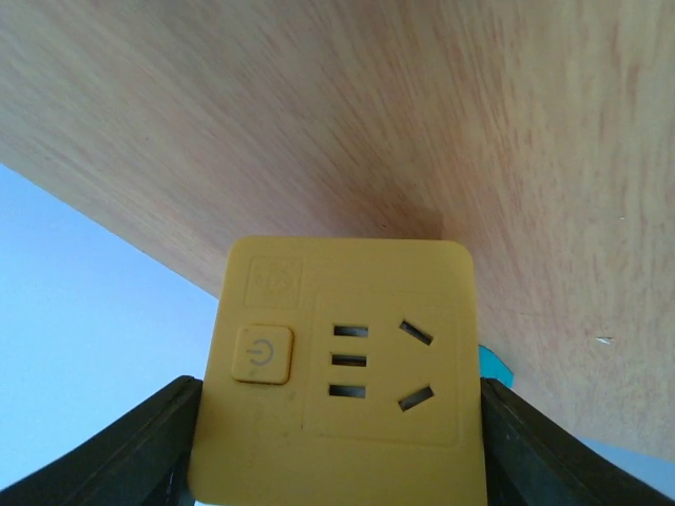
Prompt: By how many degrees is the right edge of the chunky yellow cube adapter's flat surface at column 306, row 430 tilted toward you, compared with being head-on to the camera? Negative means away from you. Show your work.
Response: Normal (right, down, forward): x=-0.07, y=-0.40, z=-0.91
Result: 8

